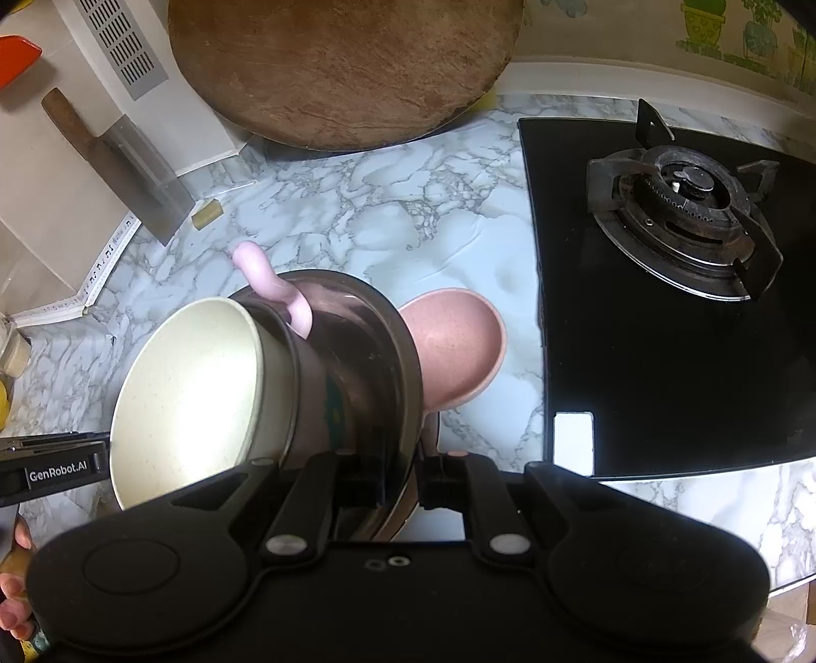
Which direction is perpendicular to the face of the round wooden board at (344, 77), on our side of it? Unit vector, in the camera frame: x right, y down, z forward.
[-0.02, 0.87, -0.49]
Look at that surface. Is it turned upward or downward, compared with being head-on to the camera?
Down
